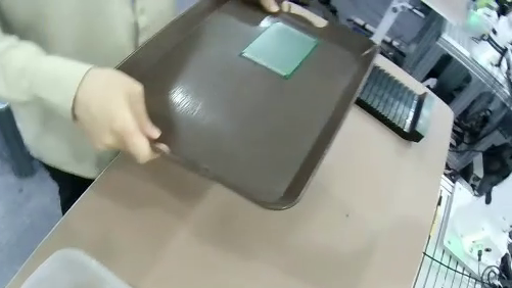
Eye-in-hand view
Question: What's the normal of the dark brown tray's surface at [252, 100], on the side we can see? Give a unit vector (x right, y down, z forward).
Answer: x=0.16, y=-0.56, z=-0.81

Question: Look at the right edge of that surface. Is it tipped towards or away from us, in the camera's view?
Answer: away from us

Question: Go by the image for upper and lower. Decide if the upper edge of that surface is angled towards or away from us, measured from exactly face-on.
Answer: away from us

